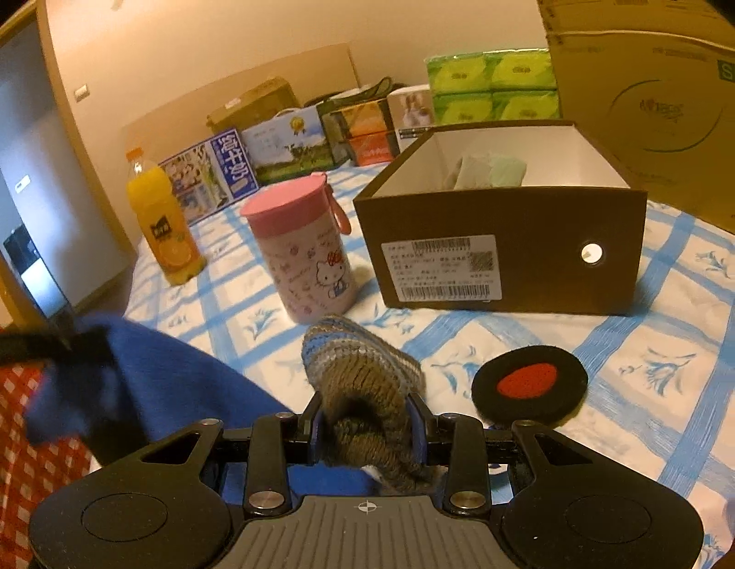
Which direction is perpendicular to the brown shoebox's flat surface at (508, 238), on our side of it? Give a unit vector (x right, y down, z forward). [-0.35, 0.58, -0.74]
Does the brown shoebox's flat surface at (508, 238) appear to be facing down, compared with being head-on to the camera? yep
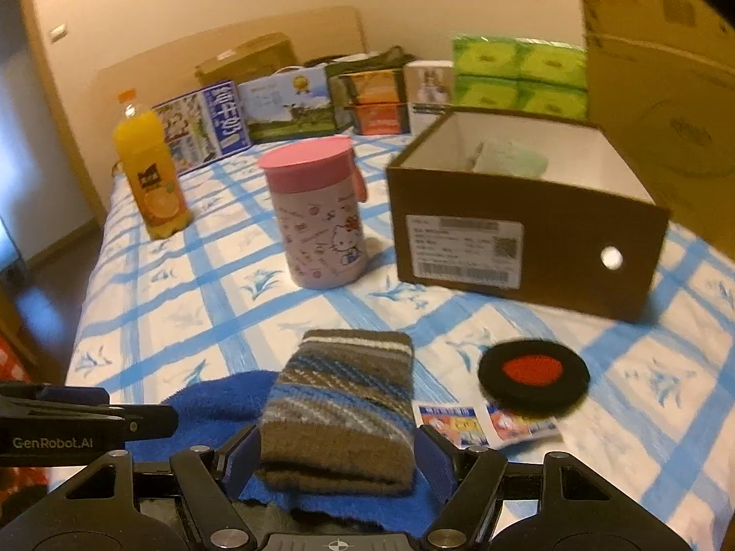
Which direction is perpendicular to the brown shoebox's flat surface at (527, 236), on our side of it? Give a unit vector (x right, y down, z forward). [-0.37, 0.56, -0.75]
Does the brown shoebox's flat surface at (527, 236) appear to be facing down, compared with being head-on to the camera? yep
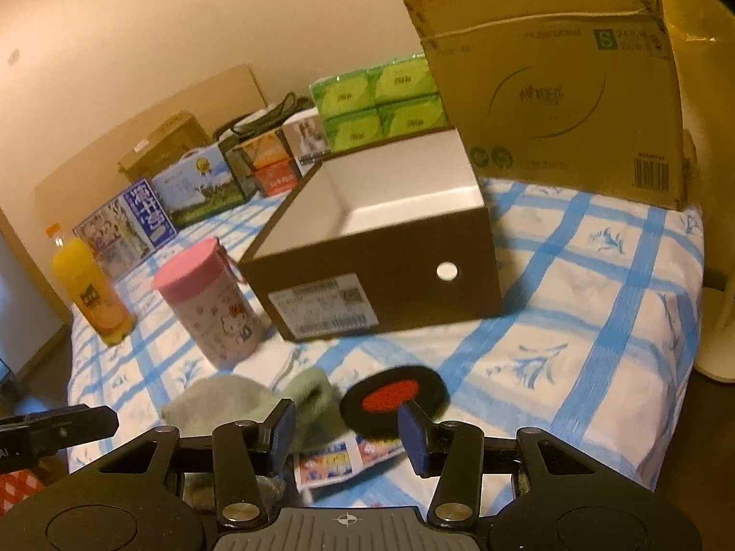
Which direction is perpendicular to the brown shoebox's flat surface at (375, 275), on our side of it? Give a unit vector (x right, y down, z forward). [-0.14, 0.58, -0.81]
